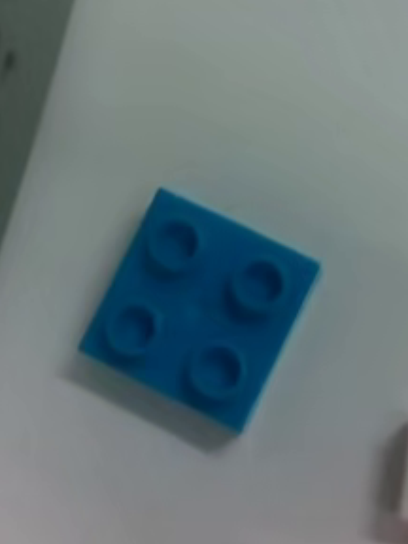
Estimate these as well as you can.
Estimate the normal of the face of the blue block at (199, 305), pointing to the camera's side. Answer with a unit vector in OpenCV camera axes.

(-0.09, -0.10, -0.99)

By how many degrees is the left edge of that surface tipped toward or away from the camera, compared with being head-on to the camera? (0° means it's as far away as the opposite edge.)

6° away.

